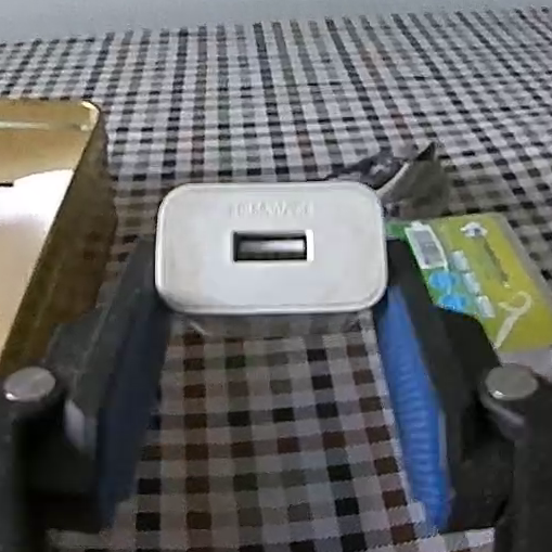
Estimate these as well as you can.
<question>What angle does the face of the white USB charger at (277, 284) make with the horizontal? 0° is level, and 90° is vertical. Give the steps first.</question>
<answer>Normal (right, down, forward): (0.01, -0.21, -0.98)
Up: (0.00, -0.75, -0.66)
Result: 37 degrees</answer>
